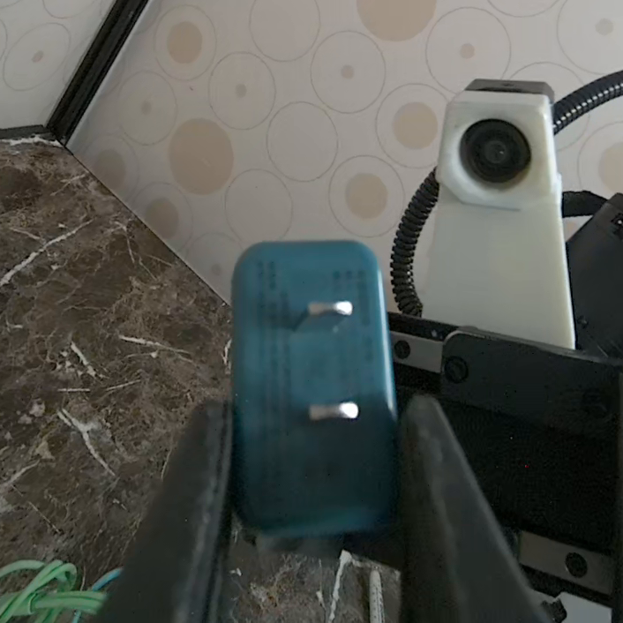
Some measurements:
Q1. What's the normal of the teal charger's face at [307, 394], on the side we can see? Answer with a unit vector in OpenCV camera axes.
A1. (0.12, -0.07, -0.99)

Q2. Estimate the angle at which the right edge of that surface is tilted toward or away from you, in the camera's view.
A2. 6° away from me

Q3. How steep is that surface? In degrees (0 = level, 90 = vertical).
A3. 56°

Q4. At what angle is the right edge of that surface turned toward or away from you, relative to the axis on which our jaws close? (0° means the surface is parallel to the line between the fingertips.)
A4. 6° away from me

